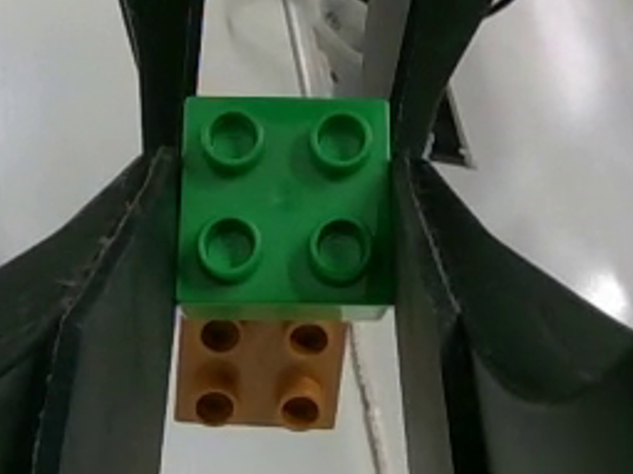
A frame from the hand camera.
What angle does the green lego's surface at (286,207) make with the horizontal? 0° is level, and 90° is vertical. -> 43 deg
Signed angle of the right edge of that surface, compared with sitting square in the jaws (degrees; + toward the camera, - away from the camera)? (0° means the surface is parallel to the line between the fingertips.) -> -2
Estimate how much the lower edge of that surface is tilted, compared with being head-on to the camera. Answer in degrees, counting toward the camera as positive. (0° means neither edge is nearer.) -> 12
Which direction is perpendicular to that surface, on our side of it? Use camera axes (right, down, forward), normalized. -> x=0.01, y=-0.18, z=-0.98
